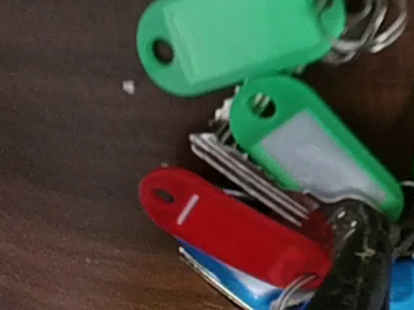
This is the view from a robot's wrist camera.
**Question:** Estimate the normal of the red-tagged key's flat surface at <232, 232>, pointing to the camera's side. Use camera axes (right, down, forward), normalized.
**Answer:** x=-0.40, y=0.41, z=-0.82

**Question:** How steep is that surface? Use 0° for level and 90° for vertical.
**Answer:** 7°

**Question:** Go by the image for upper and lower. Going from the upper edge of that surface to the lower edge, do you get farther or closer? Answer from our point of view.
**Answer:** Farther

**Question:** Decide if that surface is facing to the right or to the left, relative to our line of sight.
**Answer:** To the left

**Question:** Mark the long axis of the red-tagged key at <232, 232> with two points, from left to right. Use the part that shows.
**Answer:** <143, 179> and <326, 277>

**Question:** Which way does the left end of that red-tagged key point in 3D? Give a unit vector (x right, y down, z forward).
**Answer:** x=-0.86, y=-0.48, z=0.18

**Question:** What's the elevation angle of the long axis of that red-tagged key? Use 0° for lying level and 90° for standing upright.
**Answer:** 7°

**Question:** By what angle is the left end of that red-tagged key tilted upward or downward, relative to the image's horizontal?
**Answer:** Upward by 28°

